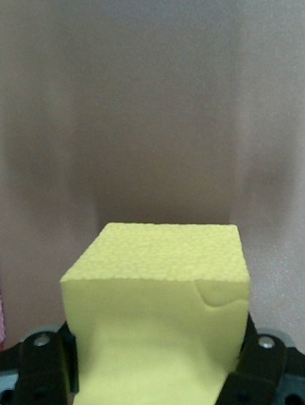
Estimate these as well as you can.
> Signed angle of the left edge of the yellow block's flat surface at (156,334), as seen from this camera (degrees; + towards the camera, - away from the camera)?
-8
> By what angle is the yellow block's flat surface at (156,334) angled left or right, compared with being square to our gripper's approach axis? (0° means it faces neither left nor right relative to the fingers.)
2° left
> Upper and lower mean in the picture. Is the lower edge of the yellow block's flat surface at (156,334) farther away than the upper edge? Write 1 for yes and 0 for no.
1
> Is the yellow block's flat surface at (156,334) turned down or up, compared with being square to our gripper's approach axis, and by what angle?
8° down
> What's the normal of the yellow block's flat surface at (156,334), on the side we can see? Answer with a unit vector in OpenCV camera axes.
[-0.13, 0.28, -0.95]
